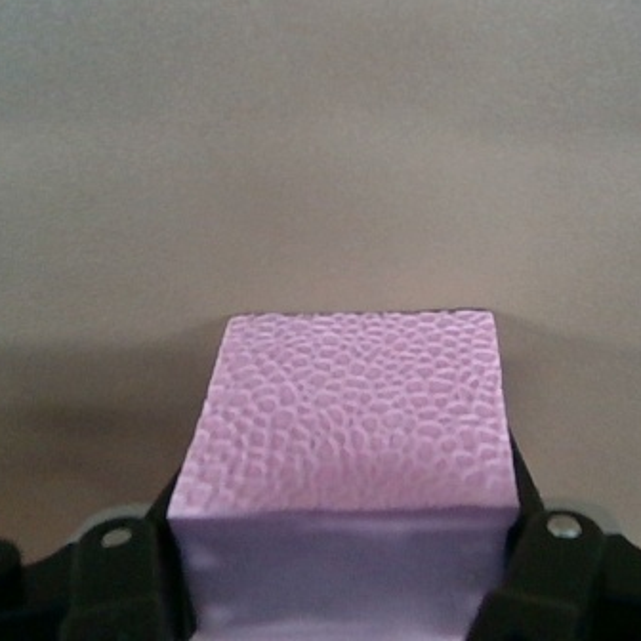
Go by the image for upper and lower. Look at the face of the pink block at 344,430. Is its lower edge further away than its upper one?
No

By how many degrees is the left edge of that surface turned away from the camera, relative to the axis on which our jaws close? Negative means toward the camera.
-1

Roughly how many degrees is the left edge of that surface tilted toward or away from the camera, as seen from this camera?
3° away from the camera

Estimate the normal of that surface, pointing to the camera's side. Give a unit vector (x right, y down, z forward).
x=-0.05, y=-0.83, z=-0.56

